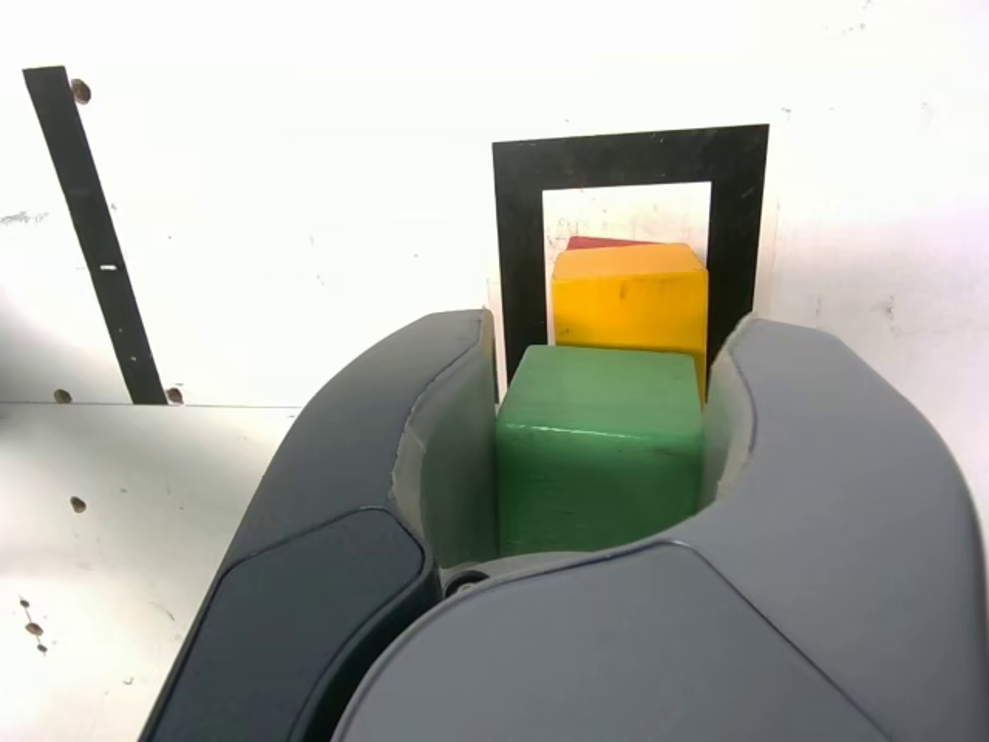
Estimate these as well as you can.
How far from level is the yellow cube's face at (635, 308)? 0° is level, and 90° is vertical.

6°

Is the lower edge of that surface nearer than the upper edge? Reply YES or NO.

NO

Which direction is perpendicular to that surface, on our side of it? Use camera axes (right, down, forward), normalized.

(-0.16, 0.28, -0.95)

